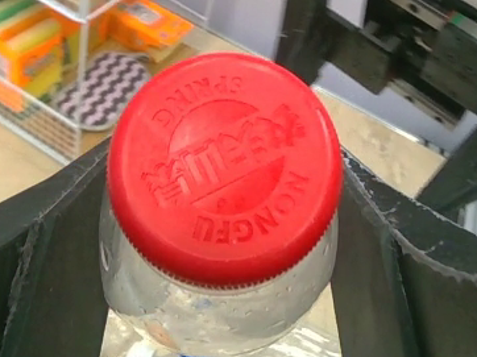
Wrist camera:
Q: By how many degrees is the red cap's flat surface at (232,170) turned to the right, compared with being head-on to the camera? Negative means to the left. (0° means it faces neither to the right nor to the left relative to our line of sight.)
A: 1
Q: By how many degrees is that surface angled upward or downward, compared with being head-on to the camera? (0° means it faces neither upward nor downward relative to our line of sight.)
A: 23° up
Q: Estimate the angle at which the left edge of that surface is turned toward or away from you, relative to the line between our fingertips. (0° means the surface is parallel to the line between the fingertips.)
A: 2° toward
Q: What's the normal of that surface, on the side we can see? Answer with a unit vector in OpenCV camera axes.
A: (0.02, -0.38, -0.93)
